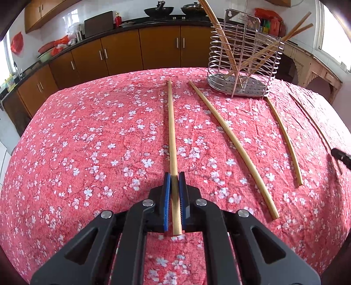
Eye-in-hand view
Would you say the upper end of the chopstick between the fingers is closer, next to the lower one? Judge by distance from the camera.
No
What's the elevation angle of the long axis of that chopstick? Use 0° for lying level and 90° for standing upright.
0°
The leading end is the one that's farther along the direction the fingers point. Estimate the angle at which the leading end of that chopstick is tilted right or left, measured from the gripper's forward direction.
Left by 3°
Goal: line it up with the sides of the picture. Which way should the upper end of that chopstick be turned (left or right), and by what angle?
Turn it right by 3°
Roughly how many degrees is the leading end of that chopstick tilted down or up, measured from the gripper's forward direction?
Up by 36°
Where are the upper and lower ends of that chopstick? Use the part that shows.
(169, 79) and (177, 235)
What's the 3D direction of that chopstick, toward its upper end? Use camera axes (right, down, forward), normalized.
(-0.05, -0.78, 0.62)
